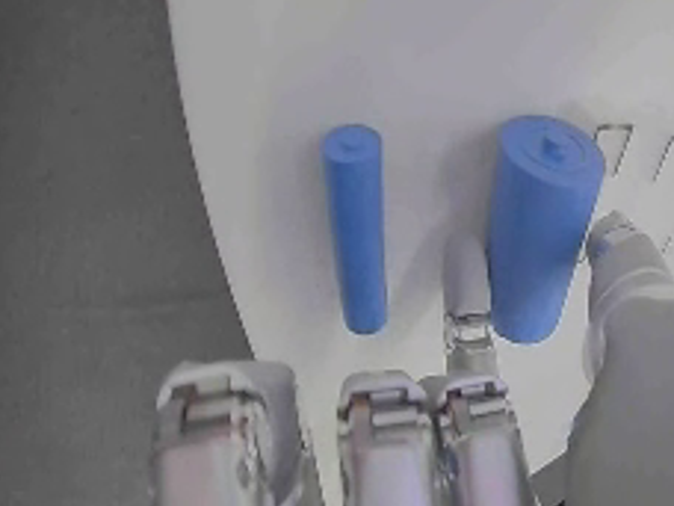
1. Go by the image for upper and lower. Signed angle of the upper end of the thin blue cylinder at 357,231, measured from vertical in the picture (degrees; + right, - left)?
-5
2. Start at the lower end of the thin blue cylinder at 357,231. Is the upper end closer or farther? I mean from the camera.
closer
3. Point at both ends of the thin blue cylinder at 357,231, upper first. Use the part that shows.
350,125 and 369,334
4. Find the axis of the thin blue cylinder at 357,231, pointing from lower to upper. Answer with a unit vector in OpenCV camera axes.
x=-0.14, y=-0.76, z=-0.63
